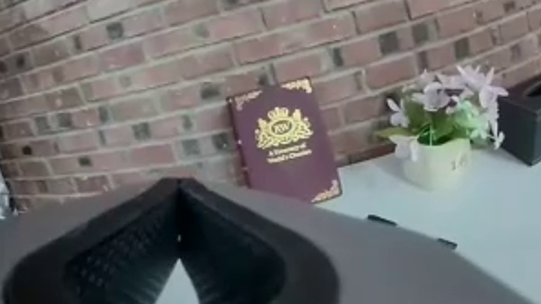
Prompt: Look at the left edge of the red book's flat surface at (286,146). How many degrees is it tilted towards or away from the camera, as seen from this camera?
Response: towards by 6°

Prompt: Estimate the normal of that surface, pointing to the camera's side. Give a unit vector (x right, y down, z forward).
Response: (0.05, 0.01, -1.00)

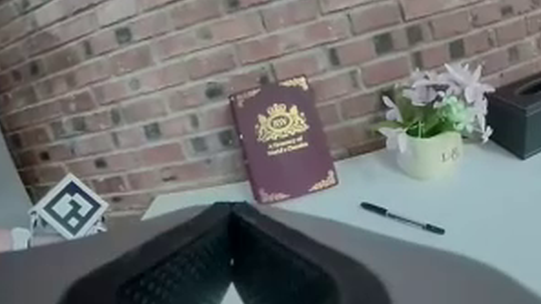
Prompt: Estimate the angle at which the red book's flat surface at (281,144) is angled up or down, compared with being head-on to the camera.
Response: up by 2°

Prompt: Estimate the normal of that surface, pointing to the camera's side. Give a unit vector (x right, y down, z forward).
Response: (-0.02, 0.00, -1.00)

